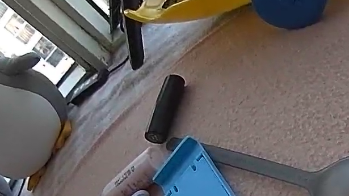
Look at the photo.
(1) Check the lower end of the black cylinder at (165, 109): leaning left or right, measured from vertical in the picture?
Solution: Left.
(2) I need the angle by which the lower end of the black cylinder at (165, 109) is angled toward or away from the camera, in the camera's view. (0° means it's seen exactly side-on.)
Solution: 33° toward.
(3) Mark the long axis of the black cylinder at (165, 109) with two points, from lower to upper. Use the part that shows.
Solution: (154, 144) and (177, 75)
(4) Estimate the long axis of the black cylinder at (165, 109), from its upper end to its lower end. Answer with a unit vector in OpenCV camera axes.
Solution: (-0.24, 0.79, -0.57)
